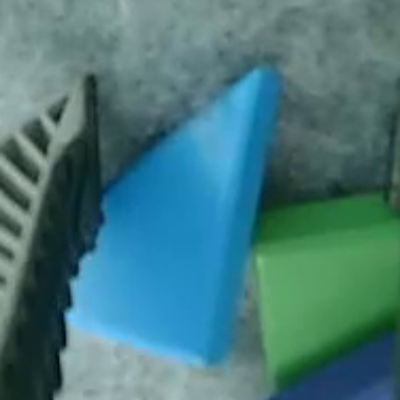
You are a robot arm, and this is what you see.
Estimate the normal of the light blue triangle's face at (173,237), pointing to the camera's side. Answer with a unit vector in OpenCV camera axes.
(-0.33, 0.30, -0.89)
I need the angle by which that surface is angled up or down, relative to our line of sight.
21 deg down
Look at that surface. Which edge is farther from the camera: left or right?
left
